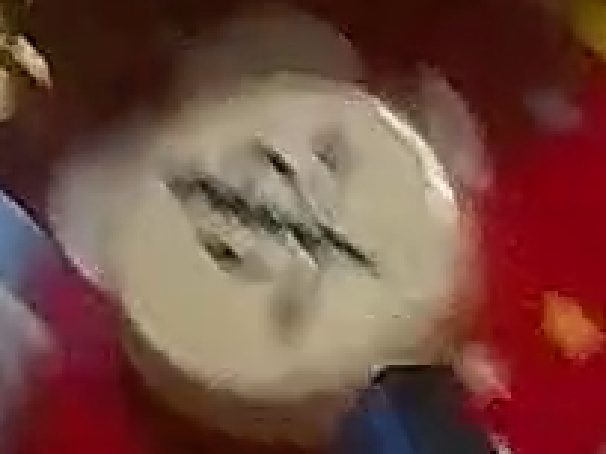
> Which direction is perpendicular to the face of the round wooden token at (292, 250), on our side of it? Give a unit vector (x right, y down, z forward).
x=-0.17, y=-0.47, z=-0.86
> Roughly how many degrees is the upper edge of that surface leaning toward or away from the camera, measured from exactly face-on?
28° away
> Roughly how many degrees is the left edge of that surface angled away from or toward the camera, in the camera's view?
11° away
